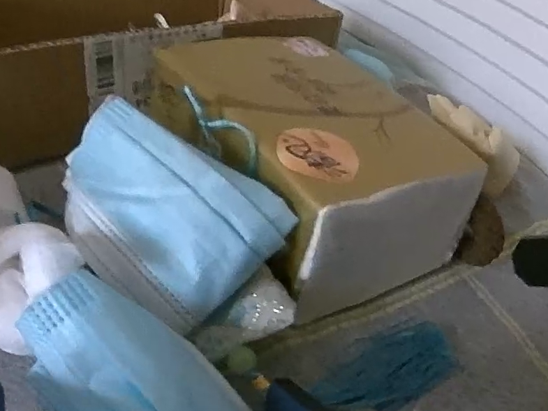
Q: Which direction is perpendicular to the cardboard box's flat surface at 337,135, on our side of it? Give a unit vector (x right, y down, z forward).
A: (0.19, -0.76, -0.62)
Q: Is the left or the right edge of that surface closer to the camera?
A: left
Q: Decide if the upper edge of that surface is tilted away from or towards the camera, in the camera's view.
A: away
